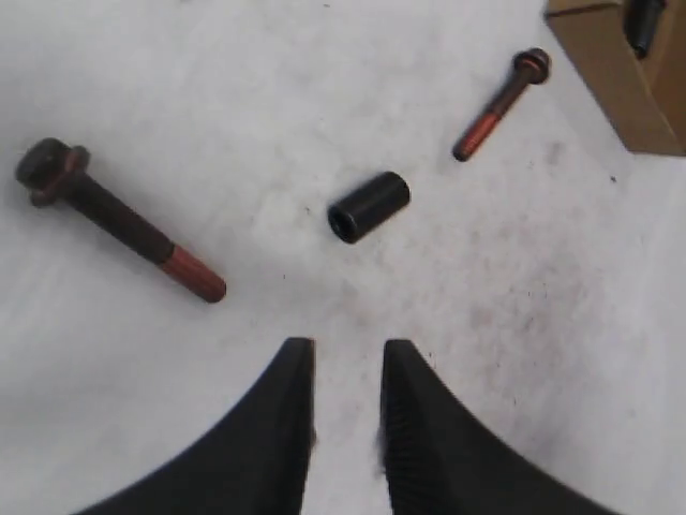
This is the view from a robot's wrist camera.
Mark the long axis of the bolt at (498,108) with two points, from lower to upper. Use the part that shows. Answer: (457,159) and (544,51)
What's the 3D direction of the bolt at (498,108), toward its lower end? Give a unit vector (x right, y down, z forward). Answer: (-0.62, 0.75, -0.24)
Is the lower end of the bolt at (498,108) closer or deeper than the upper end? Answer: closer
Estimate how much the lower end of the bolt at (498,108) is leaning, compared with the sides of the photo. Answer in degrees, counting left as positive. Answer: 39
